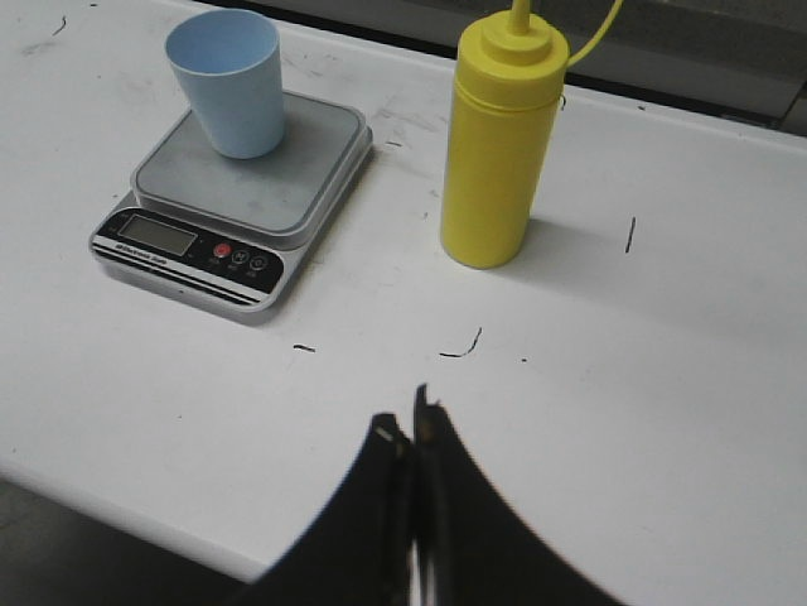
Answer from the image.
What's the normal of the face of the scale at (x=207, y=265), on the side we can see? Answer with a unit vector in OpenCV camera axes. (-0.03, -0.46, -0.89)
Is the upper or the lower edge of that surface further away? The upper edge
